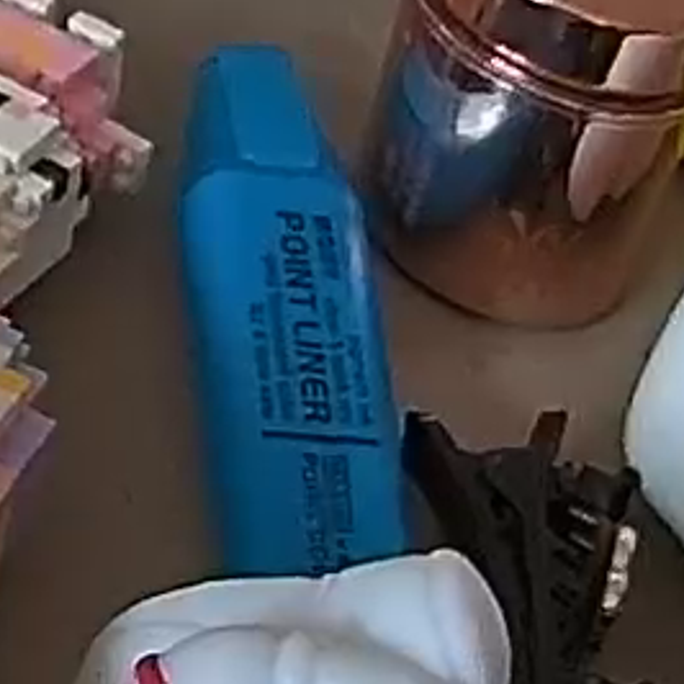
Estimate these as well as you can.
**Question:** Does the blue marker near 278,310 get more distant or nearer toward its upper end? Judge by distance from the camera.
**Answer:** More distant.

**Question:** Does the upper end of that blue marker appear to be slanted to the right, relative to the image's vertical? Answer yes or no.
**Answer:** No.

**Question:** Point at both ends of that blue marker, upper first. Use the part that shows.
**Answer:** 227,48 and 315,576

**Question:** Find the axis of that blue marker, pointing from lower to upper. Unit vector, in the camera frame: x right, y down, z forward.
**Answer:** [-0.14, -0.77, 0.62]

